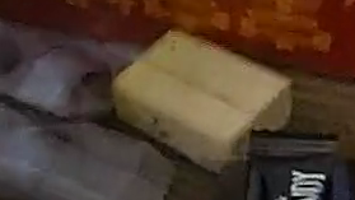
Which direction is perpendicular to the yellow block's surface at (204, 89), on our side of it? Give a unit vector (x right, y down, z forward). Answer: [-0.11, -0.68, -0.72]
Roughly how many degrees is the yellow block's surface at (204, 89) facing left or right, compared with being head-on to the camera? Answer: Left by 7°.
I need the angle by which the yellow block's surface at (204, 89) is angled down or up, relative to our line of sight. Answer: Up by 44°.
